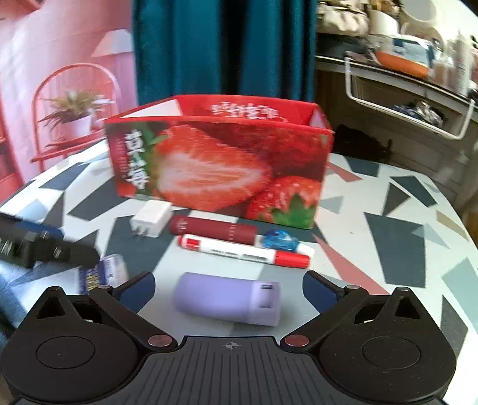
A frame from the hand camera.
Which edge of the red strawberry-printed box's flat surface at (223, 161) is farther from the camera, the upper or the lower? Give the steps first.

Normal (right, down, forward): x=-0.26, y=0.51, z=-0.82
Result: lower

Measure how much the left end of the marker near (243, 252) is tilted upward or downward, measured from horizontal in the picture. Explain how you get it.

Ends: left (177, 239); right (309, 262)
Result: up by 10 degrees

